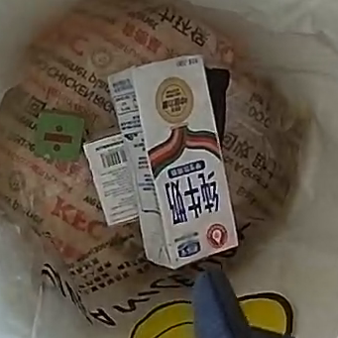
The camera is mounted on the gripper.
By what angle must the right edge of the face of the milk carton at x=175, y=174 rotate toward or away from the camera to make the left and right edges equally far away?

turn it toward the camera by 26°

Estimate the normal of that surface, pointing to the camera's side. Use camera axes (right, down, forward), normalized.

[0.43, -0.03, -0.90]

